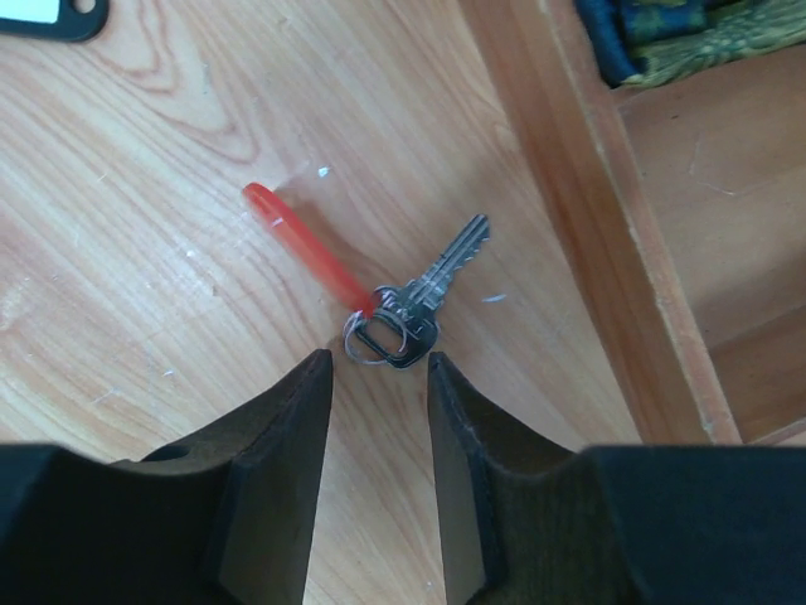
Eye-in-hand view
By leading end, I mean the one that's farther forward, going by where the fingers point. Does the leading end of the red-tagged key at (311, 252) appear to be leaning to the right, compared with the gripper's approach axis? No
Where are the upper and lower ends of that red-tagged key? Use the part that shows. (248, 185) and (371, 316)
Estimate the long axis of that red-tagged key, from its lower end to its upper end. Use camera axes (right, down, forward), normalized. [-0.67, -0.73, -0.12]
